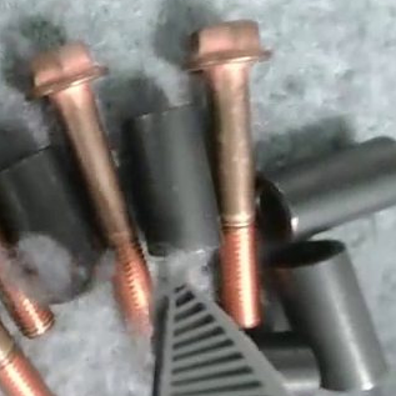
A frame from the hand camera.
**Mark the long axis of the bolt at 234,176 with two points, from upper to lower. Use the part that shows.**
223,22 and 246,327

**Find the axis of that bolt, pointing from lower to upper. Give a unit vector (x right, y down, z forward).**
[-0.08, -0.99, -0.15]

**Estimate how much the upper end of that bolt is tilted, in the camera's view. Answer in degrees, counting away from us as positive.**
-7

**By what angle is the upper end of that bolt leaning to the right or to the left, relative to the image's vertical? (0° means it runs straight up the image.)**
4 degrees to the left

